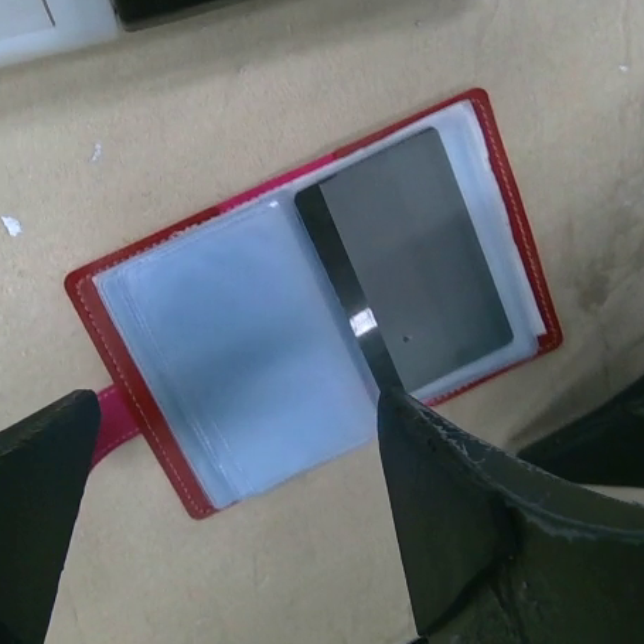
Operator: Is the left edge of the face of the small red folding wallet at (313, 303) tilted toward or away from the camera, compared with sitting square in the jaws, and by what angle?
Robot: Toward by 7°.
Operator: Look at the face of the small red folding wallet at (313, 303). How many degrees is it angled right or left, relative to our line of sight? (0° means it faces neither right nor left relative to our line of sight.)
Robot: Right by 13°.
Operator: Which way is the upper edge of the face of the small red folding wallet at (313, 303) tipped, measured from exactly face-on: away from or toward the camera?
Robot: Toward.
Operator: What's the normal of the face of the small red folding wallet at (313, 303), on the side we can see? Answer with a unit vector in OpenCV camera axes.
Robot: x=0.23, y=0.20, z=-0.95
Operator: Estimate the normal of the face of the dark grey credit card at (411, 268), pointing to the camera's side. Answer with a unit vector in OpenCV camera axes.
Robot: x=0.22, y=0.21, z=-0.95
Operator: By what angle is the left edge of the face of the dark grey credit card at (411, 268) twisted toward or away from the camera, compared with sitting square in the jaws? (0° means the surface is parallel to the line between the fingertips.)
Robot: Toward by 6°.
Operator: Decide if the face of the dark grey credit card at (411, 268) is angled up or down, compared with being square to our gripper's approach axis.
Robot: Up.
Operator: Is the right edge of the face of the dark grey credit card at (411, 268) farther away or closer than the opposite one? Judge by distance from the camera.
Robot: Farther away.
